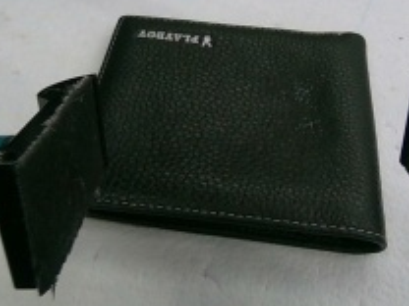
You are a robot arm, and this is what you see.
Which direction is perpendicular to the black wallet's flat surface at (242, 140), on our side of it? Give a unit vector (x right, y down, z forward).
(0.01, -0.50, -0.87)
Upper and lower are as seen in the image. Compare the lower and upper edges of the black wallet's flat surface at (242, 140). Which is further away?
upper
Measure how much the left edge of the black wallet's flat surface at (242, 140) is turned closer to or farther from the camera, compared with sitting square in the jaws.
2° closer
